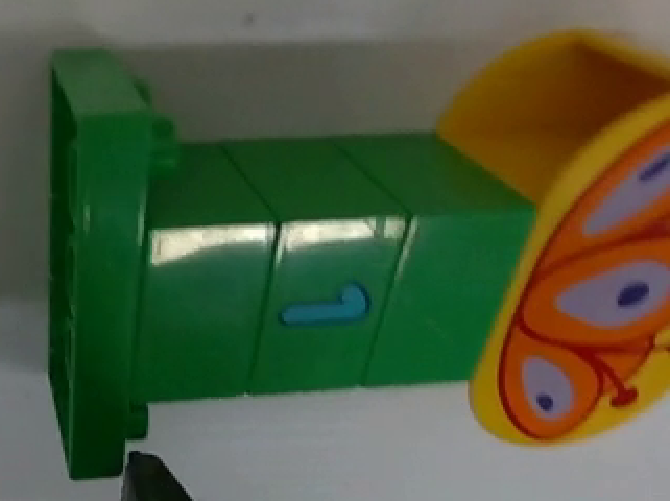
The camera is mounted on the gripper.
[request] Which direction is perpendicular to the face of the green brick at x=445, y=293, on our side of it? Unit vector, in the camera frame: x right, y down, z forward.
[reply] x=0.37, y=0.46, z=-0.81
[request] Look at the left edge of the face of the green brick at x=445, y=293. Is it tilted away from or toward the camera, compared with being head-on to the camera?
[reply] Toward the camera.
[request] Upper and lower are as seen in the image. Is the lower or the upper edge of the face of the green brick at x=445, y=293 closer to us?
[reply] The upper edge.
